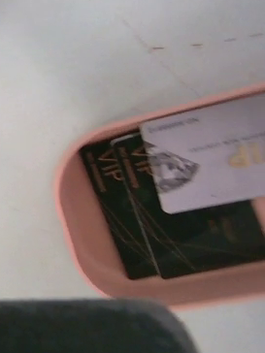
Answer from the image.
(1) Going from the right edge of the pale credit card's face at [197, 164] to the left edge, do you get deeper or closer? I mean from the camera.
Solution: closer
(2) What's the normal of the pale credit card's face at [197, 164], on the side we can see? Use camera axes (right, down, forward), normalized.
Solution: (0.30, 0.02, -0.95)
